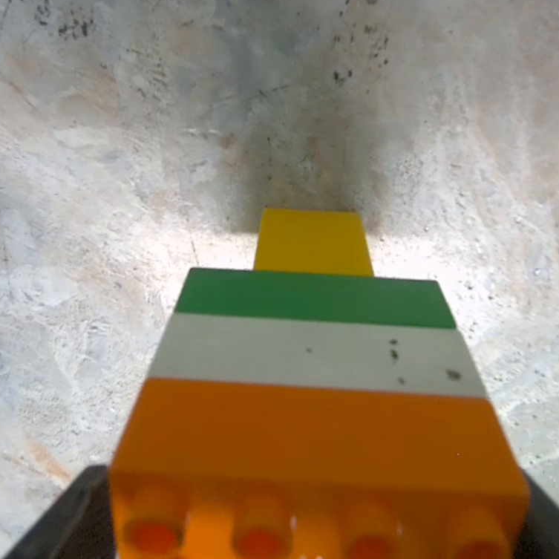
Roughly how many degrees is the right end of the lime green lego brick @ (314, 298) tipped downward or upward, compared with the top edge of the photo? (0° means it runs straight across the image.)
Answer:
Down by 2 deg
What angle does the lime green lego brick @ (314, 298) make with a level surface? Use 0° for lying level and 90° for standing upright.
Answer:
1 deg
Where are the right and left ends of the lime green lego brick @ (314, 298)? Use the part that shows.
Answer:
(455, 305) and (176, 292)
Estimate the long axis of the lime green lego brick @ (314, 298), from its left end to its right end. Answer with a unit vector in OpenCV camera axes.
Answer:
x=1.00, y=0.04, z=-0.01
